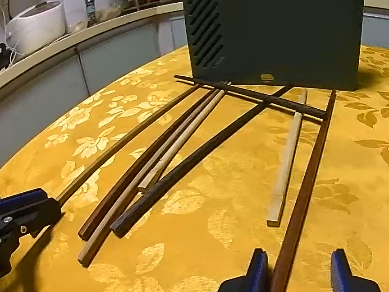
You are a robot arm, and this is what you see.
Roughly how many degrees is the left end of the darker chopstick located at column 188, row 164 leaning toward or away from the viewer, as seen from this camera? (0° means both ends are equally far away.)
37 degrees toward

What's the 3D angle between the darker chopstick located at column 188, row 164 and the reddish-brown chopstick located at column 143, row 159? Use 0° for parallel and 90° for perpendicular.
15 degrees

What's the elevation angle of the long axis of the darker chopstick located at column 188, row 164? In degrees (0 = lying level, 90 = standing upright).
1 degree

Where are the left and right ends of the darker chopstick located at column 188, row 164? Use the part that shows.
column 114, row 233 and column 268, row 102

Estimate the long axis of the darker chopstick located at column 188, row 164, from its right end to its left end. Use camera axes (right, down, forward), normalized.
(-0.65, 0.49, -0.58)

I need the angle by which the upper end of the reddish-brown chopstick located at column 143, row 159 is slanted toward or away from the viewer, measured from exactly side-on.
44 degrees away

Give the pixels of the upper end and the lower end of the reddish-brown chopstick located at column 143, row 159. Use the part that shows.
column 214, row 88 and column 81, row 238

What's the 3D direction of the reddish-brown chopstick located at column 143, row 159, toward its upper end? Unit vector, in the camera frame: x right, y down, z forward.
(0.43, -0.53, 0.73)

